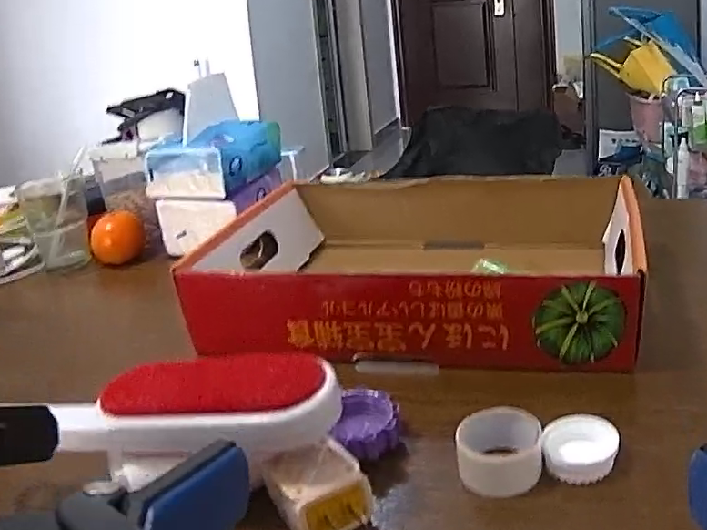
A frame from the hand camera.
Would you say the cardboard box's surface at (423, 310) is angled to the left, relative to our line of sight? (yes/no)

Yes.

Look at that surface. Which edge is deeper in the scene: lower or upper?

Lower.

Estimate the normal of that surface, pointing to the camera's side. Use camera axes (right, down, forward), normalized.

x=-0.31, y=0.43, z=-0.85

